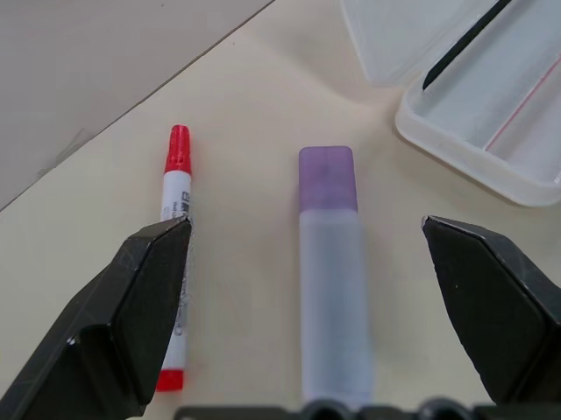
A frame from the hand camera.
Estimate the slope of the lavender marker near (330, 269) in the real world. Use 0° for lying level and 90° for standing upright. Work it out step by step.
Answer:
Ends: upper (325, 145); lower (336, 408)
Axis, lower to upper (right, down, forward): [0.00, -0.95, 0.31]
Up: [-0.12, -0.47, -0.88]
Result: 10 degrees
